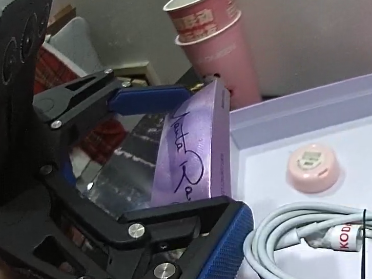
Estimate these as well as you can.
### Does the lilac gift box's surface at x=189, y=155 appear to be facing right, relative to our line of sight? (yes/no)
no

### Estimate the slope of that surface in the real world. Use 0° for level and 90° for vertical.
15°

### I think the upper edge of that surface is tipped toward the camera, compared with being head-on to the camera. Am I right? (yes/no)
no

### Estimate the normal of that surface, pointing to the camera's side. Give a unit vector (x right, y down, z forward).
[-0.70, -0.53, -0.49]

